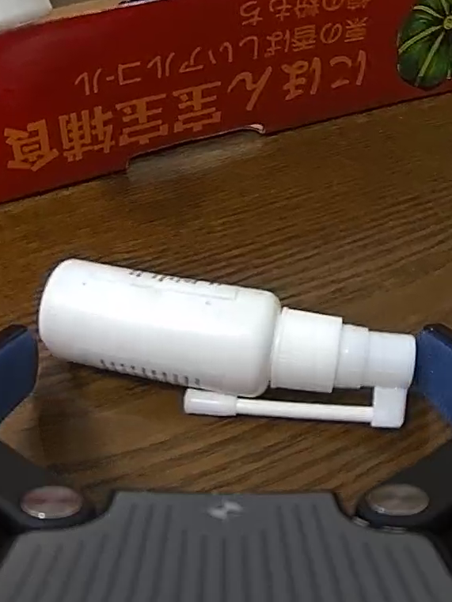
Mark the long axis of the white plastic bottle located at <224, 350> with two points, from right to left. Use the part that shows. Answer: <409, 390> and <41, 299>
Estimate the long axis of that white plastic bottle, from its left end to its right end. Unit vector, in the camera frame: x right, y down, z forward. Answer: x=0.97, y=0.24, z=-0.03
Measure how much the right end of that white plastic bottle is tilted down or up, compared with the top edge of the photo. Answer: Down by 14 degrees.
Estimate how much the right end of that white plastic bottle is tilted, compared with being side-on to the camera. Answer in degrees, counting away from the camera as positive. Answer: -1
